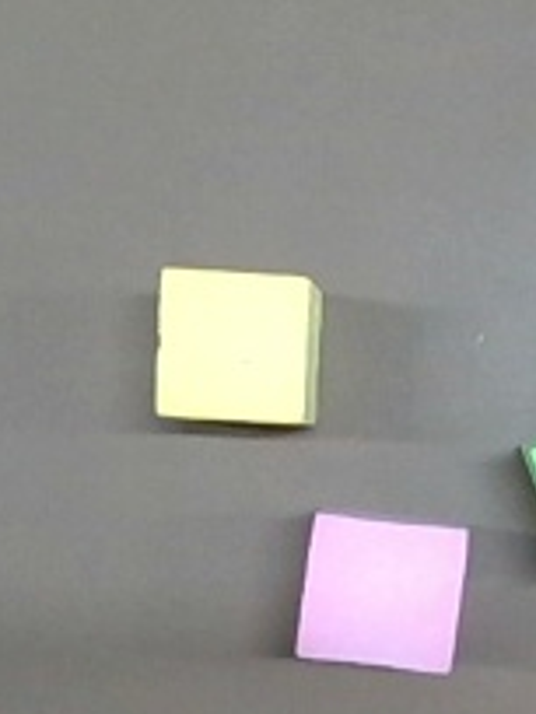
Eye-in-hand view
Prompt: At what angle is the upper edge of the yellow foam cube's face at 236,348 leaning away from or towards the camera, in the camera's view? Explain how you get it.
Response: Normal (right, down, forward): (-0.16, -0.04, -0.99)
Result: Away by 3 deg

